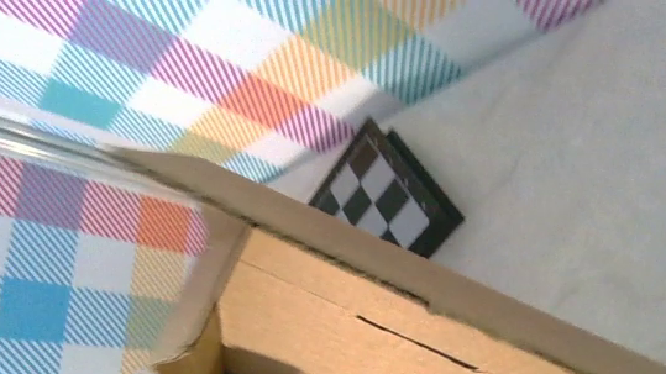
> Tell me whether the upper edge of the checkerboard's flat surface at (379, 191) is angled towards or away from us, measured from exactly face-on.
away
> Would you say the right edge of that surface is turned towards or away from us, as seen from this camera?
towards
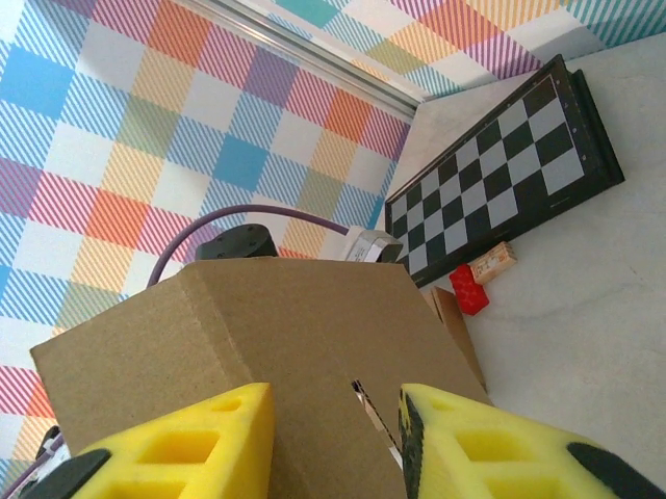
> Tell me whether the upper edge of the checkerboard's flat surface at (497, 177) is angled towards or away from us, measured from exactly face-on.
away
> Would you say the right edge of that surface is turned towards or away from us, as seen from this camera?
towards
